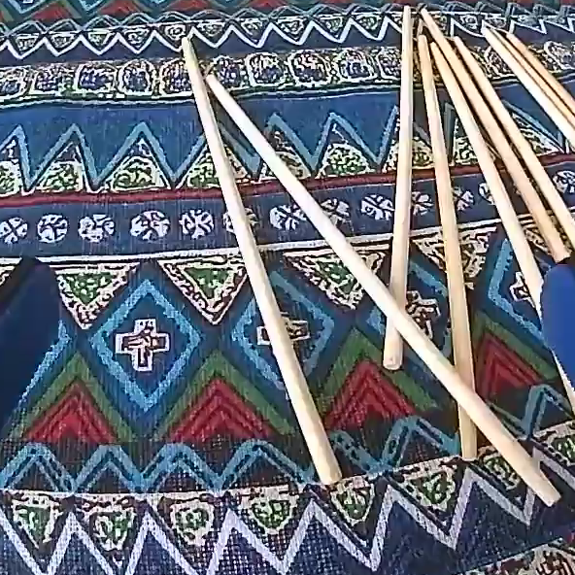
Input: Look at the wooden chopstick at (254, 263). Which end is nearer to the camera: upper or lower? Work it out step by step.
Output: Ends: upper (184, 37); lower (332, 484)
Axis, lower to upper (right, down, forward): (-0.28, -0.78, 0.56)
Result: the lower end
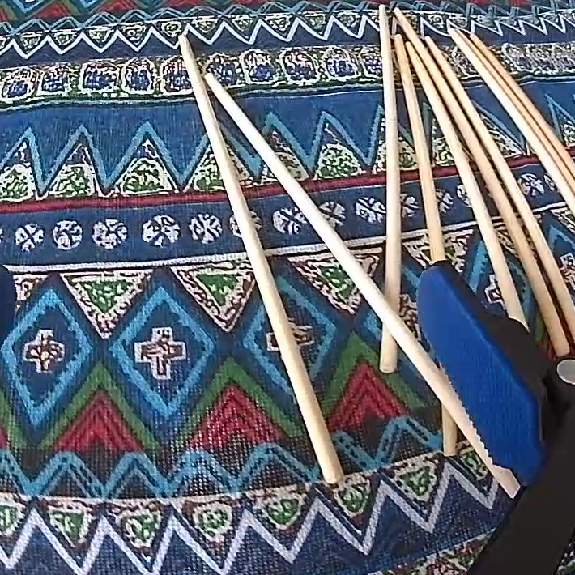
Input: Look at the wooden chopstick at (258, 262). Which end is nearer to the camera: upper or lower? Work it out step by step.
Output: Ends: upper (180, 36); lower (336, 484)
Axis, lower to upper (right, down, forward): (-0.32, -0.85, 0.42)
Result: the lower end
